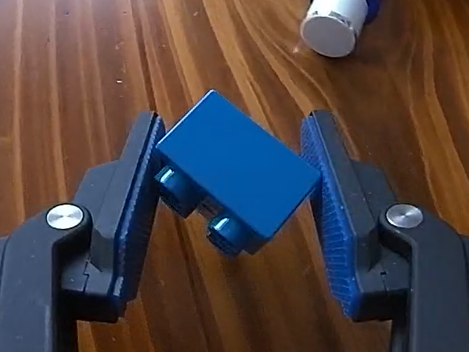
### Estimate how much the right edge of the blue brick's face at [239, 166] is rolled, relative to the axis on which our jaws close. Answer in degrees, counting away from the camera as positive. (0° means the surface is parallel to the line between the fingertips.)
2

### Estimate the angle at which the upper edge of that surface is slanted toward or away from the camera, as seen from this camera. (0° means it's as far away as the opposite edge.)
away from the camera by 17 deg

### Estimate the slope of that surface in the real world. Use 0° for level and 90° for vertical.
6 deg

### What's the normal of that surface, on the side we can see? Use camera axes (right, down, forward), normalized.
(0.07, -0.28, -0.96)

